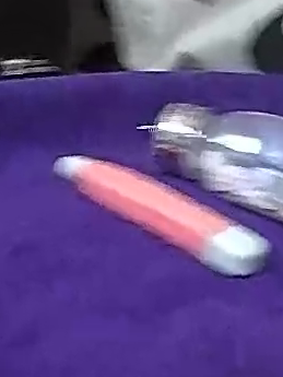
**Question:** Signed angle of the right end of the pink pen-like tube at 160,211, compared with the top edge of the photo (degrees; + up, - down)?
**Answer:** -27

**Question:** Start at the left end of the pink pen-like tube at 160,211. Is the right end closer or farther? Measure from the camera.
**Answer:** closer

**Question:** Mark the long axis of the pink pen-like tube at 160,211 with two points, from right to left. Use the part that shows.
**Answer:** 261,267 and 56,162

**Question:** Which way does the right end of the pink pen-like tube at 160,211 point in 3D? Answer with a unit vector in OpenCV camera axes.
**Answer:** (0.75, 0.38, -0.54)

